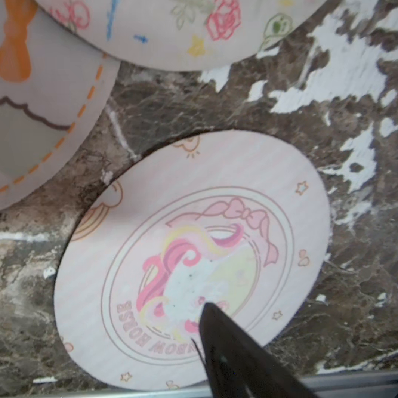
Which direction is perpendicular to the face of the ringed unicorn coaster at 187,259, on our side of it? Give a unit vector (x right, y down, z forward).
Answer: x=0.53, y=0.43, z=-0.73
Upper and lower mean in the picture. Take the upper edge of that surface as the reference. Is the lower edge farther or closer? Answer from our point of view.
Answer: farther
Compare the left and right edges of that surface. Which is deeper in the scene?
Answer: right
